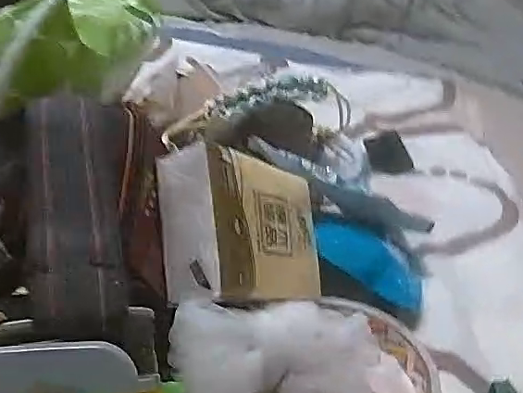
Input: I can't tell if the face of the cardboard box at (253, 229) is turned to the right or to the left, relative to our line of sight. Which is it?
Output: right
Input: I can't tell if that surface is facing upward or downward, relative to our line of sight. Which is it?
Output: up
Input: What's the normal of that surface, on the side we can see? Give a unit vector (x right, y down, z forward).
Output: x=0.76, y=-0.23, z=-0.60
